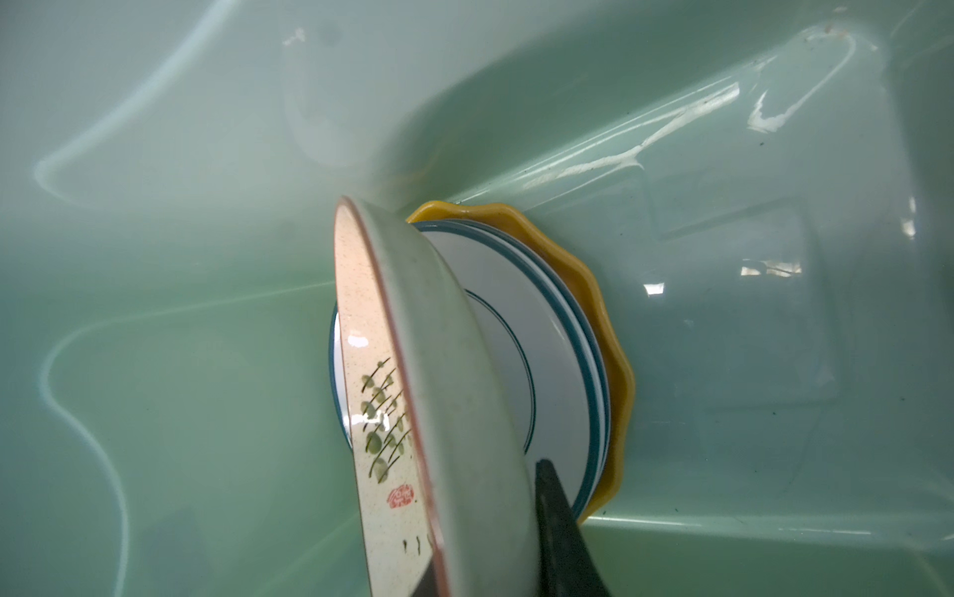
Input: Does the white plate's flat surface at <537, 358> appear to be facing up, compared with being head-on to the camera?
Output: No.
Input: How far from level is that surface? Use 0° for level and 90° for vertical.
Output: 1 degree.
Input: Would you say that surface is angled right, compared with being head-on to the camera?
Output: No.
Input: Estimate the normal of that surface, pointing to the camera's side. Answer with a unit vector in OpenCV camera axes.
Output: [-0.52, 0.15, -0.84]
